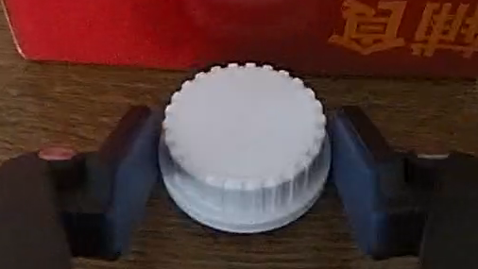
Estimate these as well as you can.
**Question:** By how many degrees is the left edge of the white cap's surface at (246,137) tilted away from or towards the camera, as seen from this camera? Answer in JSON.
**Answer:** {"direction": "none", "degrees": 0}

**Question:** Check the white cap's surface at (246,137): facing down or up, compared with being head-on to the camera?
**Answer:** Up.

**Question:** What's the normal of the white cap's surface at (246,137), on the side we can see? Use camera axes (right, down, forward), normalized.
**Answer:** [-0.01, -0.64, -0.77]

